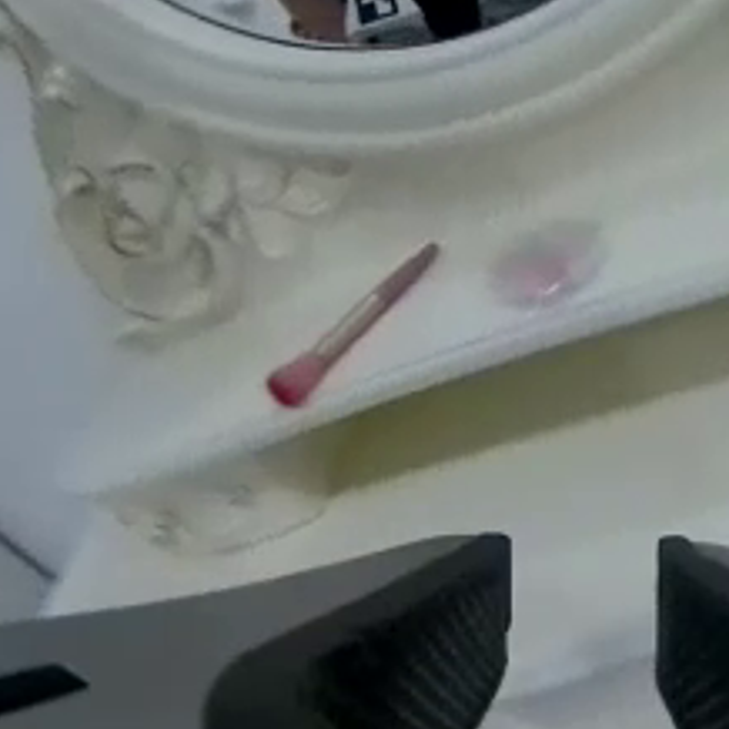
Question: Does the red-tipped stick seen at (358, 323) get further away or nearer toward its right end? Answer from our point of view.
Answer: further away

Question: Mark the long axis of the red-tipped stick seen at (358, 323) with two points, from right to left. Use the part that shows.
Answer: (439, 248) and (276, 403)

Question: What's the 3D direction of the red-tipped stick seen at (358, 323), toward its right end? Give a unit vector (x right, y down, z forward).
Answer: x=0.63, y=-0.67, z=0.38

